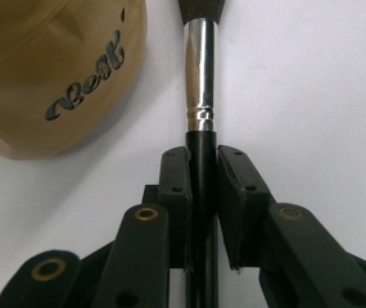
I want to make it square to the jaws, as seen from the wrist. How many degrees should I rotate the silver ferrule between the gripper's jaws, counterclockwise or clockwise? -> turn it counterclockwise by 2 deg
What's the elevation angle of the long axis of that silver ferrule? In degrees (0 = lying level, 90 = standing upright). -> 3 deg
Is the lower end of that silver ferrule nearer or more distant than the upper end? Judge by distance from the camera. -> nearer
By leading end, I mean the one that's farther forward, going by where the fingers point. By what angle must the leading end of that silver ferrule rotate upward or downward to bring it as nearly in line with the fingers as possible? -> turn it downward by 65 deg
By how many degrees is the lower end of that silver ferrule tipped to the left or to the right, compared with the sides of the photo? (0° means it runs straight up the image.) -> to the left by 1 deg
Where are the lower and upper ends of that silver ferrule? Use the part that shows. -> <199, 130> and <201, 18>
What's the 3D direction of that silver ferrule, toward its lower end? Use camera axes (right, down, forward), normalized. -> (-0.02, 0.99, -0.13)
